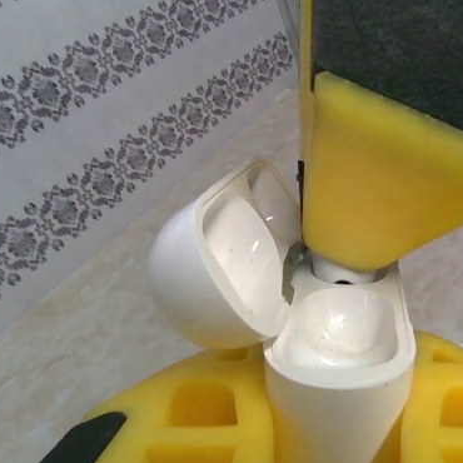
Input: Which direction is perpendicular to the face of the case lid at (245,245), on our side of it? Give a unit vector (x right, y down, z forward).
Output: x=0.76, y=-0.51, z=-0.40
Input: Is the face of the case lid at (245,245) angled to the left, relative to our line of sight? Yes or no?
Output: No.
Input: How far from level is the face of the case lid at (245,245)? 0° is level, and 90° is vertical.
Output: 71°.
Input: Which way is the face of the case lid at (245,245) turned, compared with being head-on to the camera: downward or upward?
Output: Upward.
